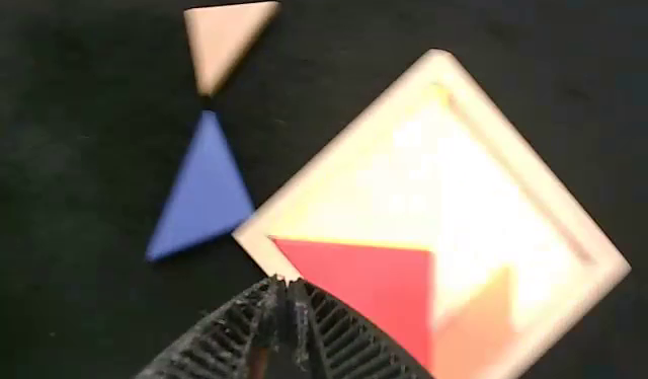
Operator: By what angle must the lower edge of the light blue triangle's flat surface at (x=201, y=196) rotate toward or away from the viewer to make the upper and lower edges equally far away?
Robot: Turn it 7 degrees away from the viewer
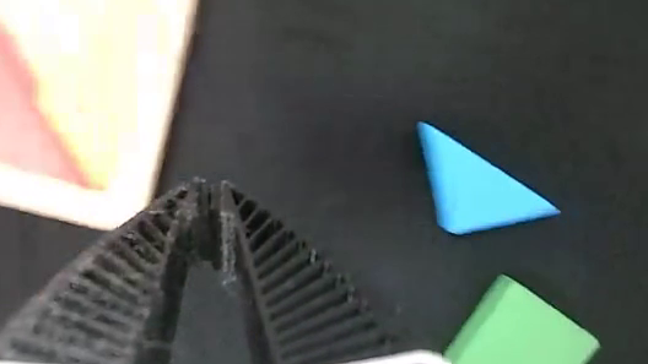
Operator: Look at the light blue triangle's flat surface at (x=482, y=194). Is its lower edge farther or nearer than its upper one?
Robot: Farther
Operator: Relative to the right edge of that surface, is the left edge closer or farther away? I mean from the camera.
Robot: Closer
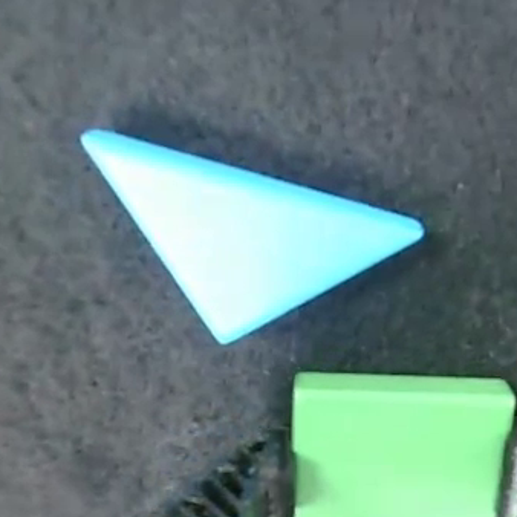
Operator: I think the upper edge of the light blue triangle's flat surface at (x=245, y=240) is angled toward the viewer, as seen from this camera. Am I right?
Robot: Yep
